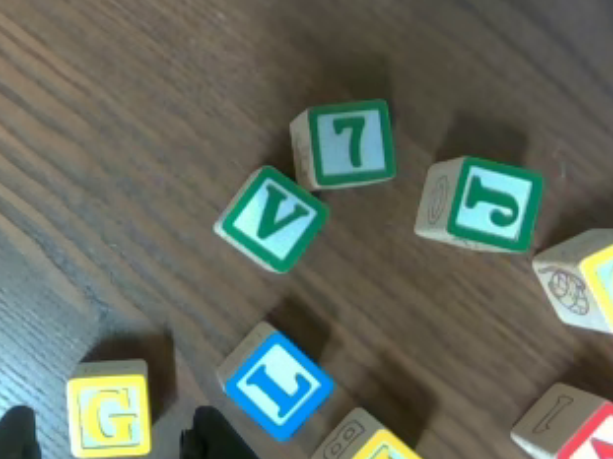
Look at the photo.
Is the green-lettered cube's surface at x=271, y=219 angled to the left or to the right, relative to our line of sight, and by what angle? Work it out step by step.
Normal (right, down, forward): [0.22, -0.02, -0.98]
Result: 10° right.

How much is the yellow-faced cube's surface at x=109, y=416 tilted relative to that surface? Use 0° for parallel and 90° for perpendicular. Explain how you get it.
Normal (right, down, forward): [0.22, -0.01, -0.98]
Other normal: [0.22, -0.02, -0.98]
Result: 0°.

